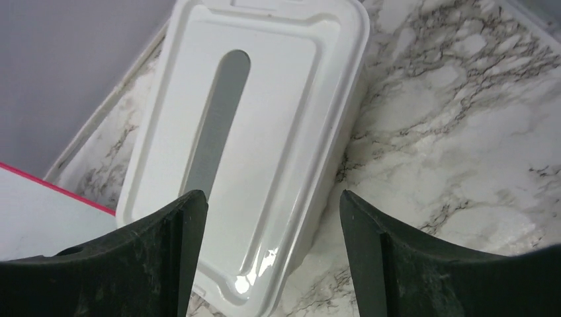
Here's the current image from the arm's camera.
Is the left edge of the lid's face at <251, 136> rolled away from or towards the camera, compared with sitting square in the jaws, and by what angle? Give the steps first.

Normal (right, down, forward): (-0.45, -0.08, -0.89)
Line between the fingertips: (1.00, -0.01, -0.01)
Result: 26° away from the camera.

